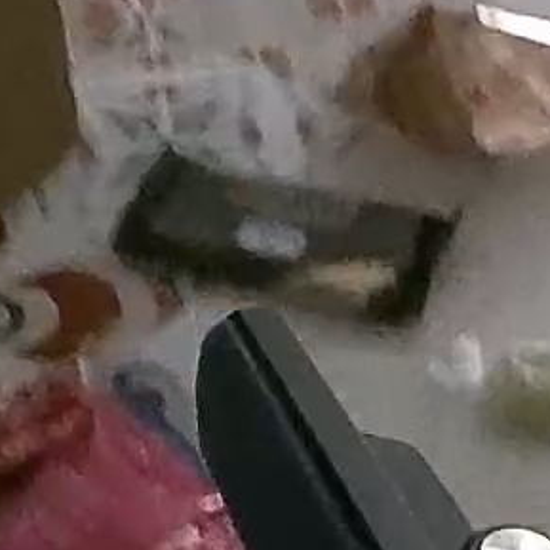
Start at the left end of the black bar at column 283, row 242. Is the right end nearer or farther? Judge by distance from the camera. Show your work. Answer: Ends: right column 443, row 281; left column 122, row 202
Axis, left to right (right, down, forward): (0.92, 0.25, -0.32)
Result: nearer
